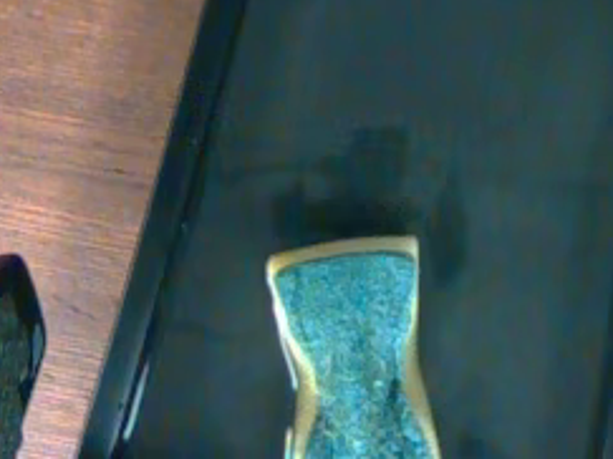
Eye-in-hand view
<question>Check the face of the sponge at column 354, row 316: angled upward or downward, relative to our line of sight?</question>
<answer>Down.</answer>
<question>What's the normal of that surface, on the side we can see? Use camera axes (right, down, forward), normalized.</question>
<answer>(-0.05, 0.15, -0.99)</answer>
